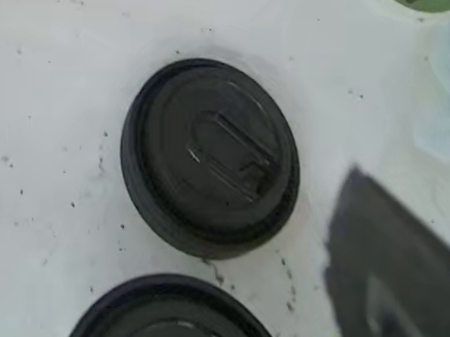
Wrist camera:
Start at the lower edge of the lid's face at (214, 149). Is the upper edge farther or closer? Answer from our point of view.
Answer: farther
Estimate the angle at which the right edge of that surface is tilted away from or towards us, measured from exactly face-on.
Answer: 15 degrees away from us
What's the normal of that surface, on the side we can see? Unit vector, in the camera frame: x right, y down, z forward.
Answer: [0.26, -0.24, -0.94]
